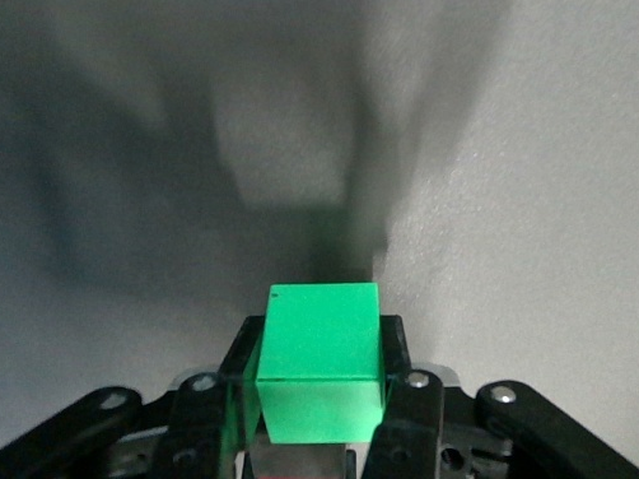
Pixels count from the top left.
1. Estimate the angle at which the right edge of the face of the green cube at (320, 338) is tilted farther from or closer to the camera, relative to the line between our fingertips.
2 degrees farther from the camera
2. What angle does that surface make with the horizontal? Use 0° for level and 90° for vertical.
89 degrees
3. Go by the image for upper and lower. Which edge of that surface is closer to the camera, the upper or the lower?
The lower edge
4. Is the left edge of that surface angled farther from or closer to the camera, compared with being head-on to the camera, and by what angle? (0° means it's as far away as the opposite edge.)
2 degrees farther from the camera
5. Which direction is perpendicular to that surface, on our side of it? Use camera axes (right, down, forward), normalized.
x=-0.03, y=-0.75, z=-0.66
